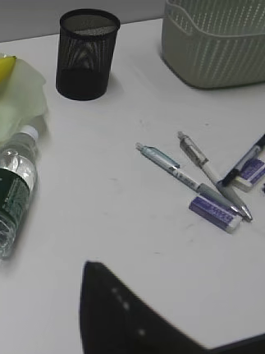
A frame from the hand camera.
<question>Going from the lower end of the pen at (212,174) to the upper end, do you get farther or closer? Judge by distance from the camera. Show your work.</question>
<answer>Ends: upper (176,133); lower (251,219)
Axis, lower to upper (right, down, forward): x=-0.44, y=-0.69, z=0.58
Result: farther</answer>
